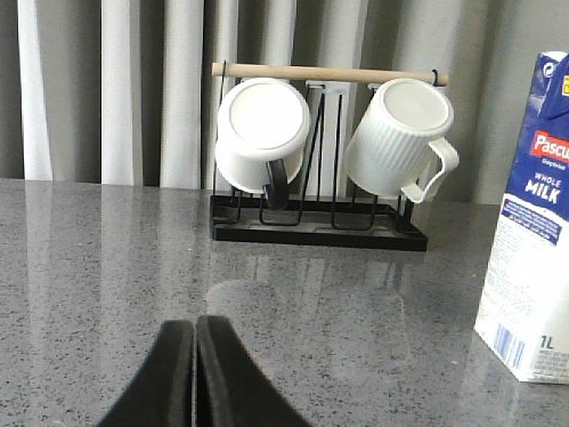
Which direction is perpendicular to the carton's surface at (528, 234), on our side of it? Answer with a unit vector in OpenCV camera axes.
x=-0.97, y=-0.11, z=-0.22
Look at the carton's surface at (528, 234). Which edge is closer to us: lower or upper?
lower
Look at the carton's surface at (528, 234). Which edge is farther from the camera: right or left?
left
